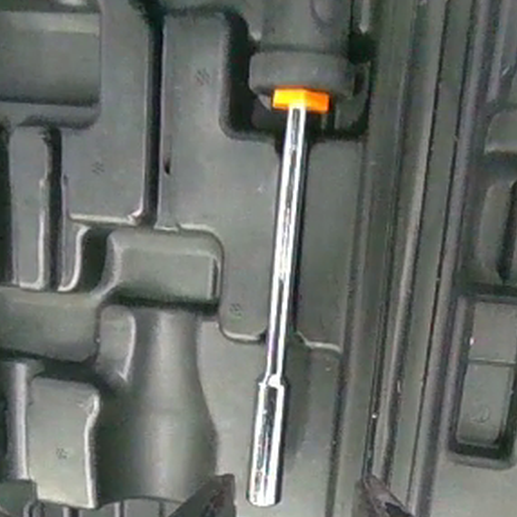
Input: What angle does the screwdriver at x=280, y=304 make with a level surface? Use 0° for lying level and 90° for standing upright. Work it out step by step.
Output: Ends: lower x=261, y=505; upper x=300, y=88
Axis, upper to lower (right, down, forward): x=-0.09, y=0.99, z=0.13
Up: x=-0.27, y=0.06, z=-0.96
Result: 2°.
